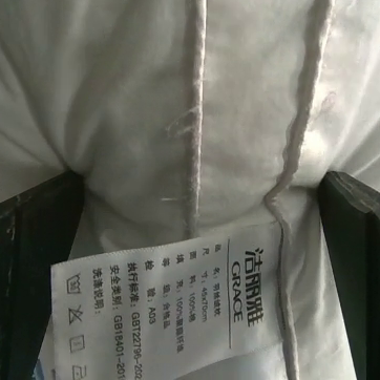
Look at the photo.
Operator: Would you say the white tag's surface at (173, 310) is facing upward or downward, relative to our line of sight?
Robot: Down.
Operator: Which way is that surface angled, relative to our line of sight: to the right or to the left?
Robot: Right.
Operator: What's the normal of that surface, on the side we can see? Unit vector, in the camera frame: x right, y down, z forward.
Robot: x=0.42, y=0.32, z=-0.85
